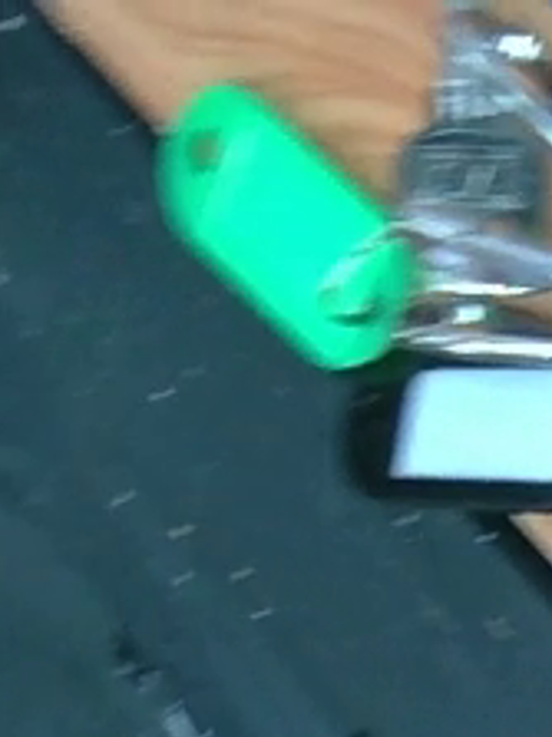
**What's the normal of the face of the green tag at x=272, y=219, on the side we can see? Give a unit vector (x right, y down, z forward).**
x=-0.73, y=-0.15, z=-0.66

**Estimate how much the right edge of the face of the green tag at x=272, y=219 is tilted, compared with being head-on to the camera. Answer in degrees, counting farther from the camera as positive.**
-48

